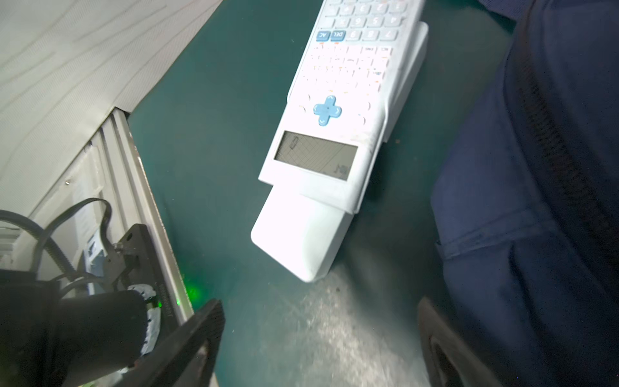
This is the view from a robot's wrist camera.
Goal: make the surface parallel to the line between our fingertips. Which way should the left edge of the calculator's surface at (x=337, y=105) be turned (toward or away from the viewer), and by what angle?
Turn it toward the viewer by 24°
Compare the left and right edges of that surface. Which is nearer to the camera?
Right
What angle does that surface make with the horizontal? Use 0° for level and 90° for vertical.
1°
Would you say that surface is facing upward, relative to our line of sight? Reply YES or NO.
YES
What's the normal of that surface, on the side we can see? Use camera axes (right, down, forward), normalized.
(-0.42, -0.20, -0.89)
